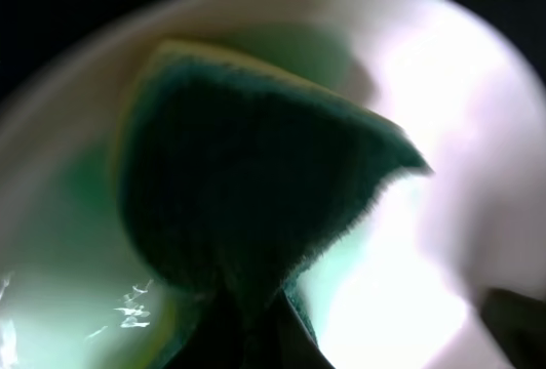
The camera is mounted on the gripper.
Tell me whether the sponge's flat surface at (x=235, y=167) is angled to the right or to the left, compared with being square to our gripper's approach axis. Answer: Right.
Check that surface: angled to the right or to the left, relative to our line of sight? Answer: Right.
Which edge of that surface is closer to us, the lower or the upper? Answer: Upper.
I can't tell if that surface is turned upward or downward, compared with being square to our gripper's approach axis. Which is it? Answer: Up.
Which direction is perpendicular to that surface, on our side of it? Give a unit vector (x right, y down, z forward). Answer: (0.38, 0.28, -0.88)
